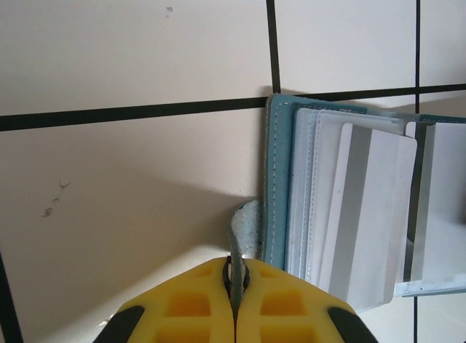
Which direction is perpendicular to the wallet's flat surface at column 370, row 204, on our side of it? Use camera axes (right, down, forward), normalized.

x=0.46, y=0.11, z=-0.88

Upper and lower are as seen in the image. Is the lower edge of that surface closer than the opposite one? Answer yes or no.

No

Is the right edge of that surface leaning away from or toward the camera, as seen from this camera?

Away

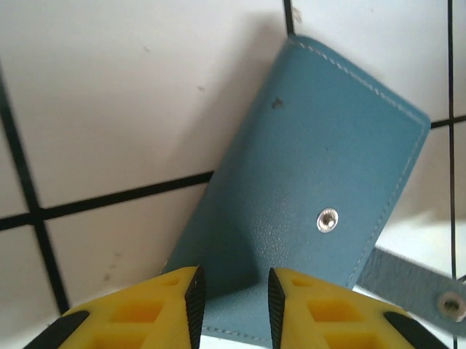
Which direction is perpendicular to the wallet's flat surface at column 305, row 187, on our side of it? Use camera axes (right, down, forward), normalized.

x=0.25, y=0.13, z=-0.96

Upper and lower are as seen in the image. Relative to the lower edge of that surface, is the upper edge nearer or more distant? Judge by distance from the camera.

Nearer

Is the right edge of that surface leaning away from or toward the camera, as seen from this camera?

Away

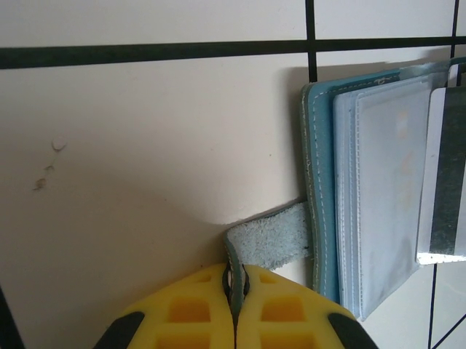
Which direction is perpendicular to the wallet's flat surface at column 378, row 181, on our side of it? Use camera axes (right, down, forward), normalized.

x=0.54, y=0.16, z=-0.83

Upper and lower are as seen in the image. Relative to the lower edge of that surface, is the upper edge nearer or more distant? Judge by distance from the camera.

Nearer

